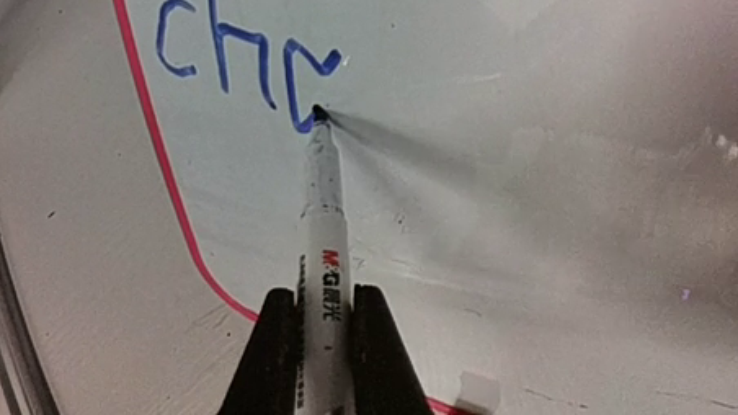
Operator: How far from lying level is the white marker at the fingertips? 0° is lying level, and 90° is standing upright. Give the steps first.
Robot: Ends: upper (323, 106); lower (325, 414)
Axis, lower to upper (right, down, forward): [-0.07, -0.73, 0.68]
Up: [-0.34, -0.26, -0.90]
Result: 23°
